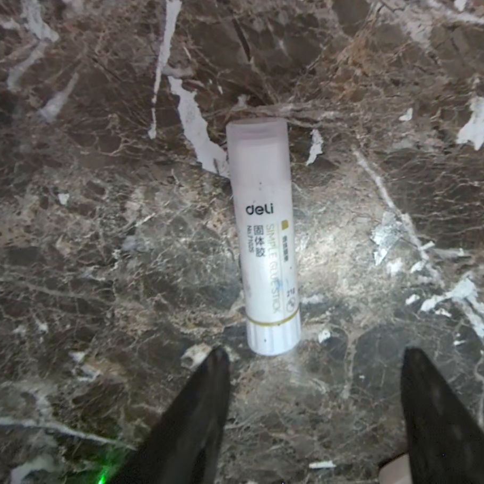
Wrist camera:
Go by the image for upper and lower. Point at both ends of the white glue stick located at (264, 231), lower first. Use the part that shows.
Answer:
(274, 355) and (255, 118)
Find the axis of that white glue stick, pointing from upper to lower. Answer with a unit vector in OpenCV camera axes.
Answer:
x=0.11, y=0.92, z=0.38
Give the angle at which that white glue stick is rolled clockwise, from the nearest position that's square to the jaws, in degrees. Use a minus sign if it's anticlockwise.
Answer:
-3
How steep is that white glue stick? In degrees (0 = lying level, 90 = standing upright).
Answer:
1°.
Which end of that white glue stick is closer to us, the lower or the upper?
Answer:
The upper end.
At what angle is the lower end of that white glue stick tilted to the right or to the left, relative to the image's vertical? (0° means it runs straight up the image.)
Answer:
To the right by 5°.
